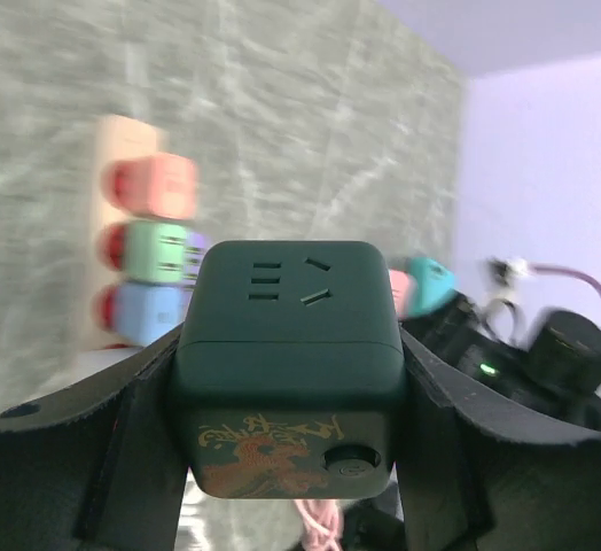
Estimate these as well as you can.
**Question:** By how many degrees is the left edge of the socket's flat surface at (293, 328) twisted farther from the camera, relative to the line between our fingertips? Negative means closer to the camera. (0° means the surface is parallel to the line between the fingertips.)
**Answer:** -1

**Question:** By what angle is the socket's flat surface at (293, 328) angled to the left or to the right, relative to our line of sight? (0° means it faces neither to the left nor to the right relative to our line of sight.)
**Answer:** Left by 2°

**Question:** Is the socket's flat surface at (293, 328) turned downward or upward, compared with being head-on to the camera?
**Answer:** Up

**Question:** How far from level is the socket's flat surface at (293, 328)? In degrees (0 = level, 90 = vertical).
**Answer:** 69°

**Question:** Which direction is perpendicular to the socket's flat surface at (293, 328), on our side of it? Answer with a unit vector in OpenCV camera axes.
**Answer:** [-0.01, -0.75, -0.66]

